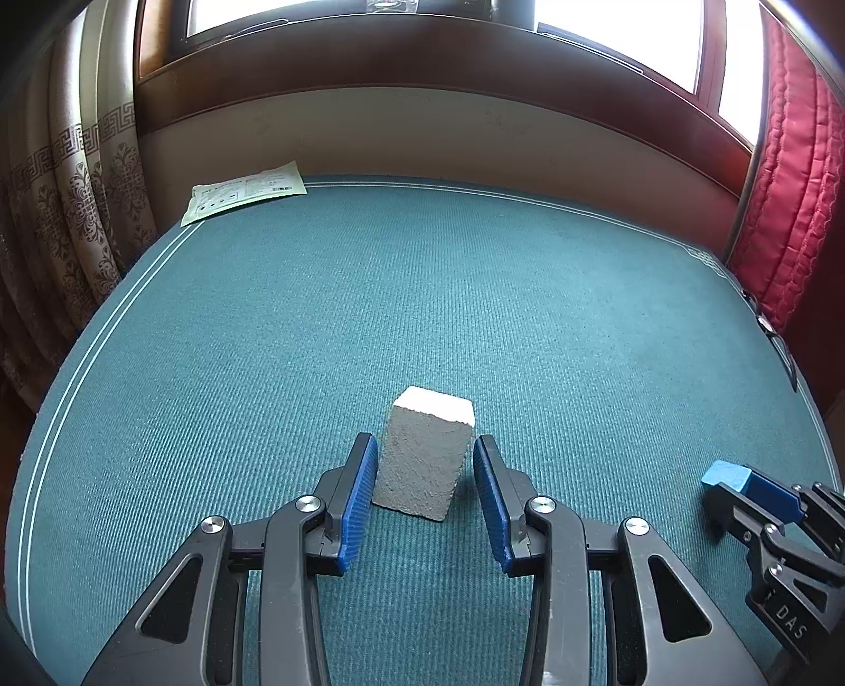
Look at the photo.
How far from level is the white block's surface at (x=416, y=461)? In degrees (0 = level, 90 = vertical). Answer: 50°
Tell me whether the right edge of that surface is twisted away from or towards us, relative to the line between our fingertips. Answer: towards
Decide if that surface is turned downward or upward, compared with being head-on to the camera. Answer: down
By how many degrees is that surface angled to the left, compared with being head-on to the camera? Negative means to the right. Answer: 13
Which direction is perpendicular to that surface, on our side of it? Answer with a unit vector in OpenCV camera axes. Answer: (-0.19, 0.08, -0.98)
